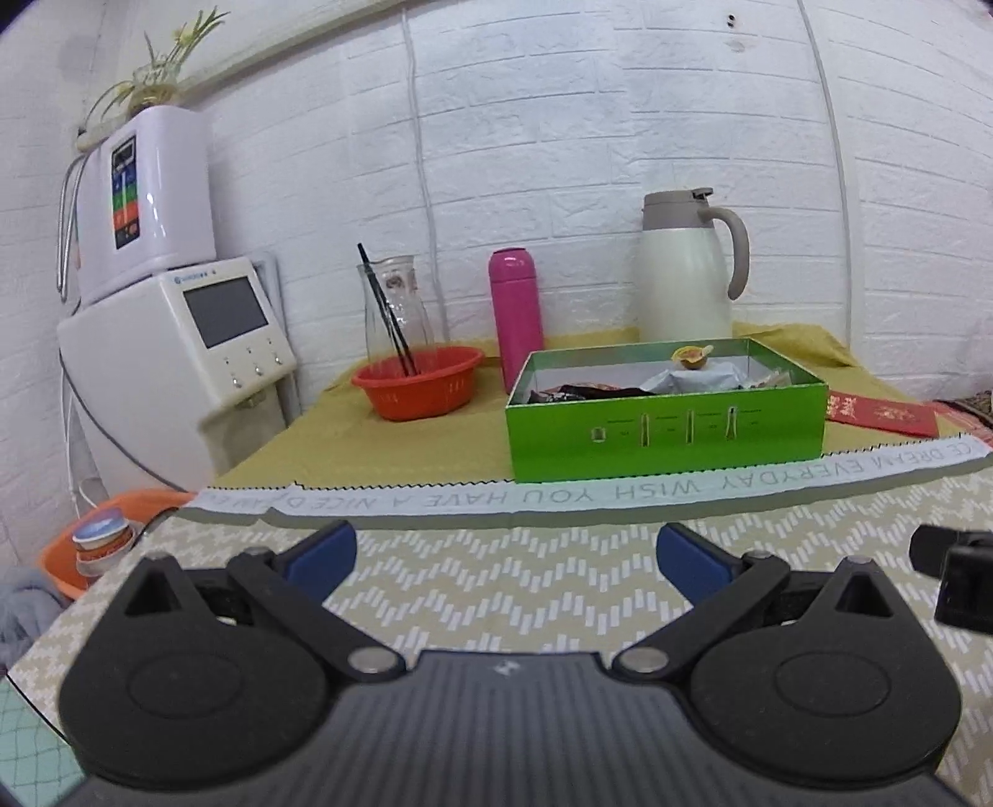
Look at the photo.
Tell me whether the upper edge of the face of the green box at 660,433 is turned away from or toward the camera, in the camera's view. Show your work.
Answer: Normal (right, down, forward): (-0.16, 0.32, -0.93)
Result: toward
